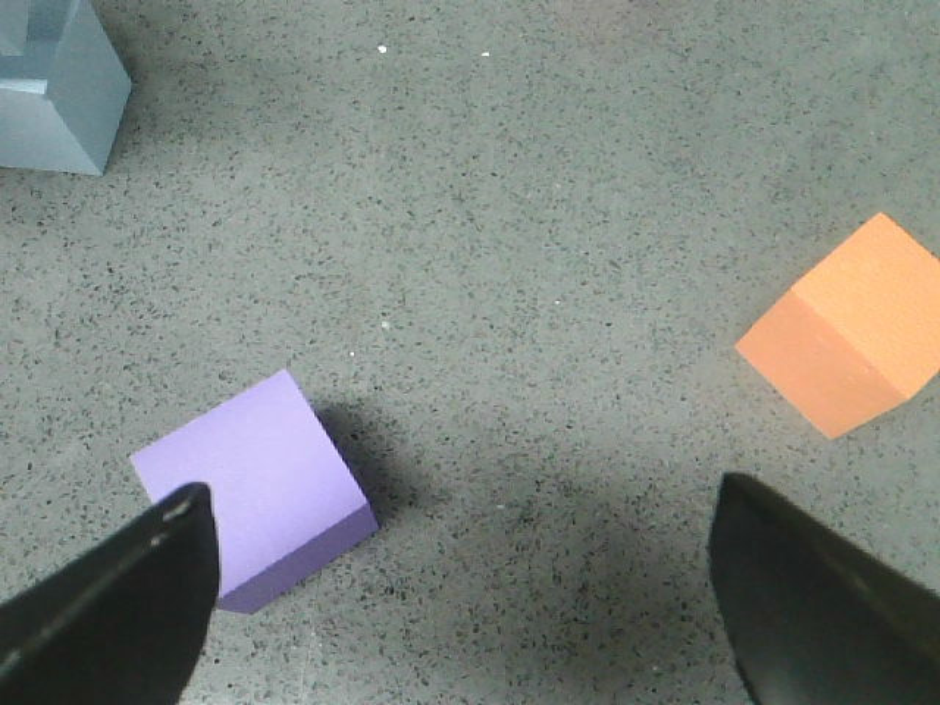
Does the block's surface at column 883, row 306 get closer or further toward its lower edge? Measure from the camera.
Closer

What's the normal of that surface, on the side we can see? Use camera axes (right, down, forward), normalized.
x=0.04, y=-0.37, z=-0.93

